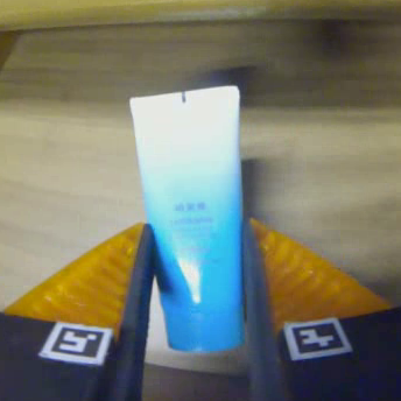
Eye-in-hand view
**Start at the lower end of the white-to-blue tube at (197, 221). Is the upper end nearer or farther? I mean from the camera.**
nearer

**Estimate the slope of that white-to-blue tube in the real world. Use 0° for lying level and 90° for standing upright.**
27 degrees

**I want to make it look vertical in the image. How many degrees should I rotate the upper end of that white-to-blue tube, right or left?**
turn it right by 7 degrees

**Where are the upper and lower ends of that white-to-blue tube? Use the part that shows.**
(183, 89) and (213, 351)

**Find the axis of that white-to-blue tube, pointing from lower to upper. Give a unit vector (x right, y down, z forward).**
[-0.10, -0.99, -0.13]

